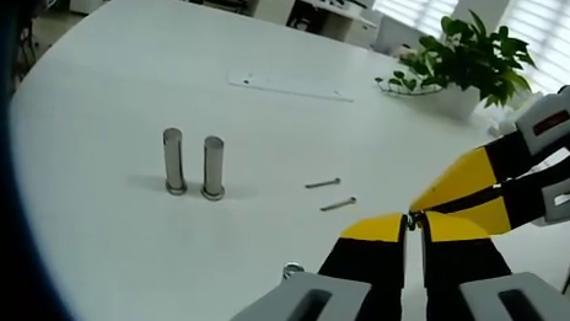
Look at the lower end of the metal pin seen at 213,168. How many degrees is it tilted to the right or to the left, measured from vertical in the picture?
1 deg left
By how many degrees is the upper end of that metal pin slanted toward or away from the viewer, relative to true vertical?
1 deg away
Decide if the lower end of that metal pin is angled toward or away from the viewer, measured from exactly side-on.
away
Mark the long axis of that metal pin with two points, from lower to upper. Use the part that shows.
213,200 and 214,136
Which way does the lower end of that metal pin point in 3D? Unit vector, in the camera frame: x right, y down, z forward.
(-0.21, 0.77, 0.60)
